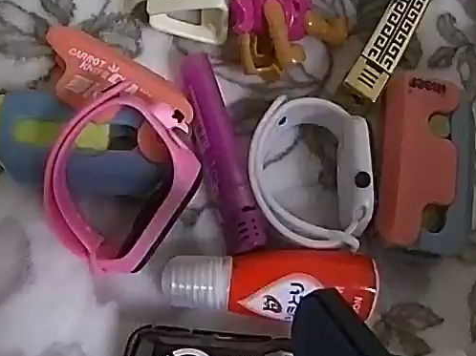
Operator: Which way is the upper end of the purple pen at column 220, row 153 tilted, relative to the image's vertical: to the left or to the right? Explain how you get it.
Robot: Ends: upper column 190, row 54; lower column 247, row 252
Result: to the left
